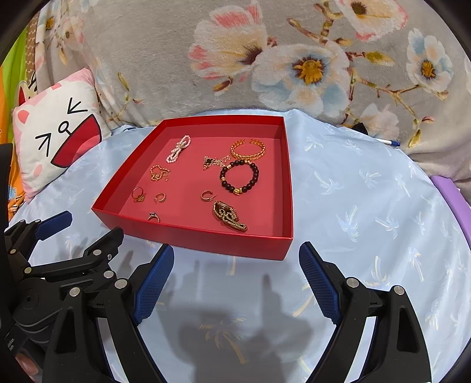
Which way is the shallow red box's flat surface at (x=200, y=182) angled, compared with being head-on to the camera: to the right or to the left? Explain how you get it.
Normal (right, down, forward): (-0.07, -0.67, -0.74)
Result: Left
